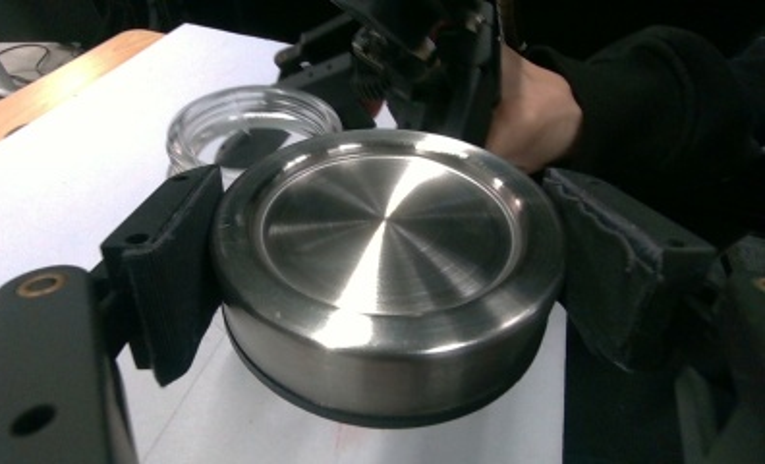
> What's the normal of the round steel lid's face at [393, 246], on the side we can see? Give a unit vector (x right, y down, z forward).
(0.04, -0.65, -0.76)
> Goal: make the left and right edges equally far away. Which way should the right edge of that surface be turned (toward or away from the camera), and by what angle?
Turn it toward the camera by 4°.
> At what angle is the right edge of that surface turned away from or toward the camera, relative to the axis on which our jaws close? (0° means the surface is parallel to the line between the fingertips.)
Toward by 1°.
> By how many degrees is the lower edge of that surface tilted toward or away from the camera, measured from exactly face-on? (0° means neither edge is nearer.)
Toward by 38°.
